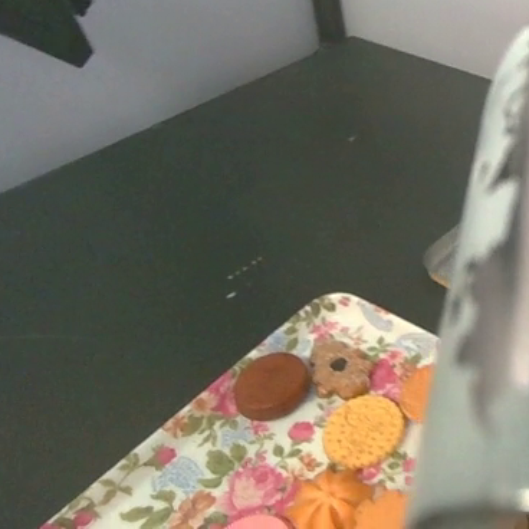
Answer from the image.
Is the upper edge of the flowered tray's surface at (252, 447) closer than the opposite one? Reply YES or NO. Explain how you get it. Normal (right, down, forward): (-0.25, -0.74, -0.63)
Result: NO
